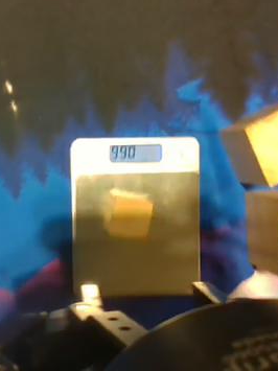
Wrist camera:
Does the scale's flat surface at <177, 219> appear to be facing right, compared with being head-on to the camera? yes
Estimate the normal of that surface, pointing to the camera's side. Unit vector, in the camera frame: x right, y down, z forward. [0.24, 0.06, -0.97]
